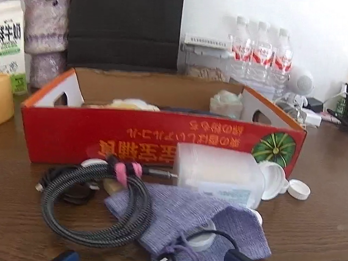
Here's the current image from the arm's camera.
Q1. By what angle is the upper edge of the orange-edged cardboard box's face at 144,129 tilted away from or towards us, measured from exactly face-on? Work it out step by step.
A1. Normal (right, down, forward): x=0.09, y=0.43, z=-0.90
Result: 25° towards.

